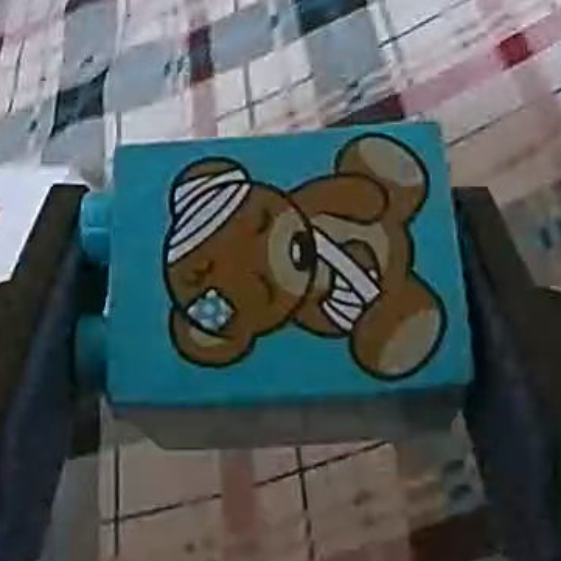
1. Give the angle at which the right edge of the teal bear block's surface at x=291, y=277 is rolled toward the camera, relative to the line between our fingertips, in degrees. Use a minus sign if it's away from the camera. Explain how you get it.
Normal (right, down, forward): x=-0.08, y=-0.34, z=-0.94
Line between the fingertips: x=1.00, y=0.00, z=0.02
Result: 6
